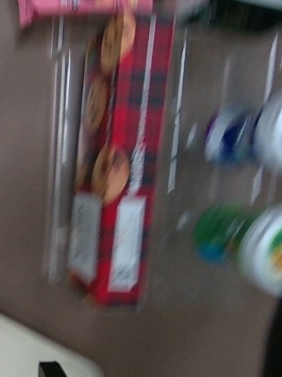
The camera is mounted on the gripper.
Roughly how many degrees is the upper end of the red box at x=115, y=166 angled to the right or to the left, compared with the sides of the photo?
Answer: 5° right.
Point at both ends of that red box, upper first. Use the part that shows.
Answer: x=127, y=14 and x=103, y=304
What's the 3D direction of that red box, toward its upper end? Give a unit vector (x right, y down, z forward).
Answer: [0.07, -1.00, -0.02]
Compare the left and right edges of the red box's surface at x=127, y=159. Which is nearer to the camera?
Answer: Left.
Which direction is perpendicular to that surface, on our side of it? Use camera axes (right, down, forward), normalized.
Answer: [0.39, 0.05, -0.92]
